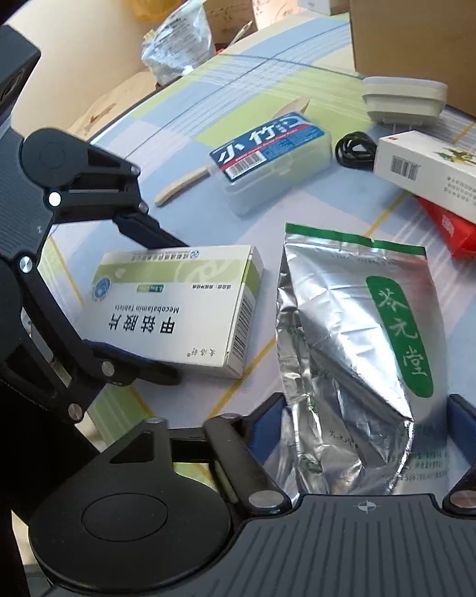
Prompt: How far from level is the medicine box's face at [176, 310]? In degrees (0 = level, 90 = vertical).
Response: 1 degree

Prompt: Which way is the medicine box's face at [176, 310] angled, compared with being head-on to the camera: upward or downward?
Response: upward

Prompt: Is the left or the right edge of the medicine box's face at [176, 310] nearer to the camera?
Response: the right edge

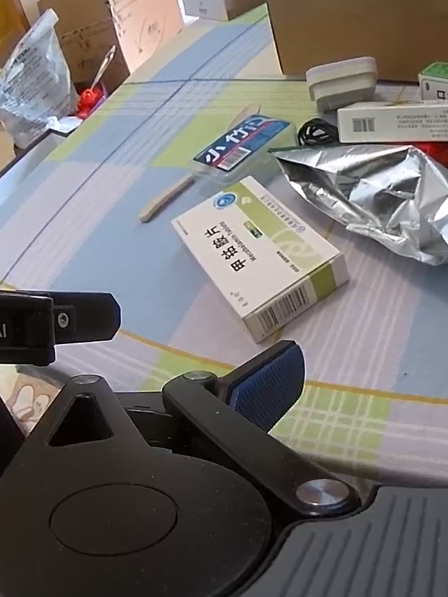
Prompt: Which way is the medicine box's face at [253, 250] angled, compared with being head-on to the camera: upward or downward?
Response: upward

